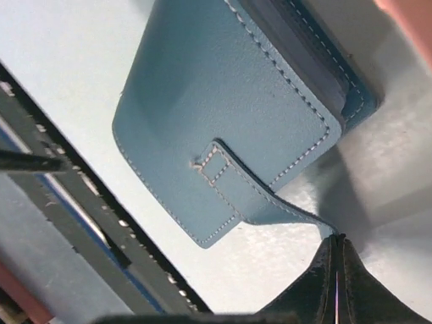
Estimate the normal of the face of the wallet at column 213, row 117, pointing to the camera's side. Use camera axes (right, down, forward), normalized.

x=-0.68, y=0.41, z=-0.61

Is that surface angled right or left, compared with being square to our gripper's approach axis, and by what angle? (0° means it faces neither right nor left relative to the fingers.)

28 deg left.

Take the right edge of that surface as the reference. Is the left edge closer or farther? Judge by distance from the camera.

Farther.

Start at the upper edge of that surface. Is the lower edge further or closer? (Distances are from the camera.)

Further.

